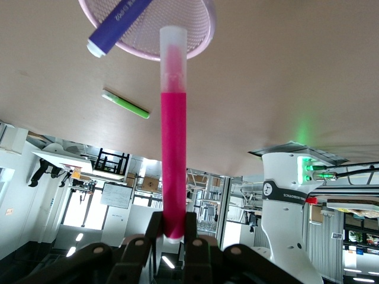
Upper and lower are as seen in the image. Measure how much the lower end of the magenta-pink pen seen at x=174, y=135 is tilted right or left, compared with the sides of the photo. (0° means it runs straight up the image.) 1 deg right
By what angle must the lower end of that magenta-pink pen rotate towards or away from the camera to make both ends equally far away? turn it 11 deg towards the camera
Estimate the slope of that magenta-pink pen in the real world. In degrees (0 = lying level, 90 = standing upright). 62 deg
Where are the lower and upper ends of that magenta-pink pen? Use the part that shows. x=175, y=242 and x=173, y=26
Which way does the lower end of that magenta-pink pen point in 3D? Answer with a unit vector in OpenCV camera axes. x=0.00, y=0.98, z=0.19
